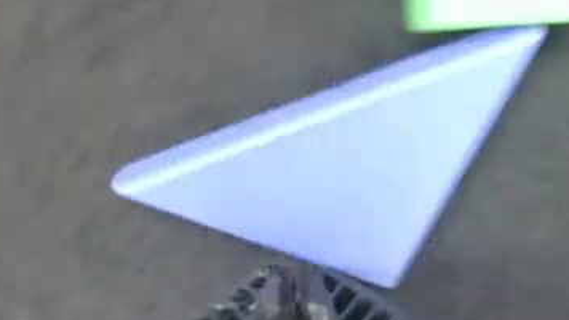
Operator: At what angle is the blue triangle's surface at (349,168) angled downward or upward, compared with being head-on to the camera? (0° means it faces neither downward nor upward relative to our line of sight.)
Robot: 24 deg down
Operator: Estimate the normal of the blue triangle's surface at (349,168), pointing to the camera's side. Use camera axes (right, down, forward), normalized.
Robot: (-0.03, 0.40, -0.92)
